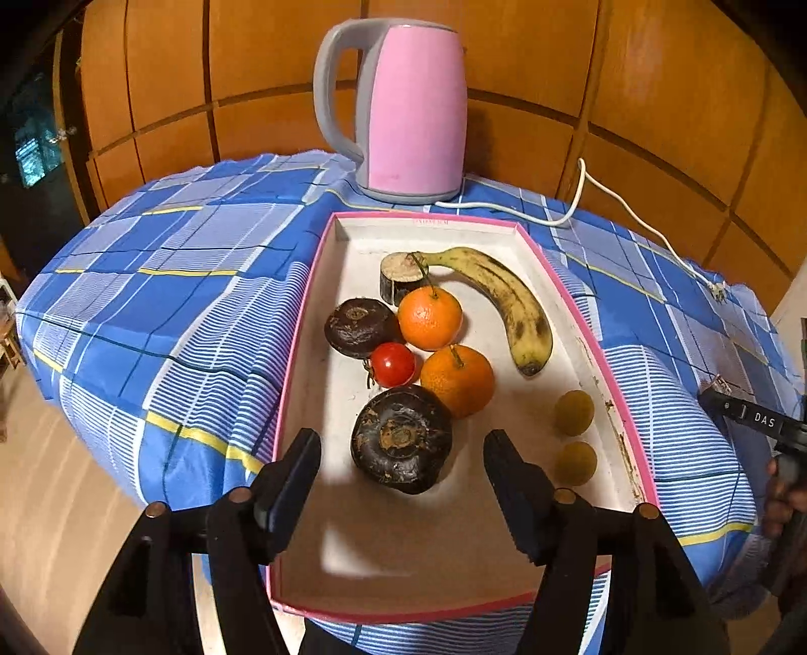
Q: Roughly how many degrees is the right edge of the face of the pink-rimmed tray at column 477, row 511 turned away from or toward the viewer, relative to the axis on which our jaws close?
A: away from the viewer by 2°
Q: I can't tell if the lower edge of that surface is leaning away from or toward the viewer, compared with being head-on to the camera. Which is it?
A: toward the viewer
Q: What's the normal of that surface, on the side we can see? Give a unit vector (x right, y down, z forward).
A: x=0.06, y=-0.70, z=-0.71
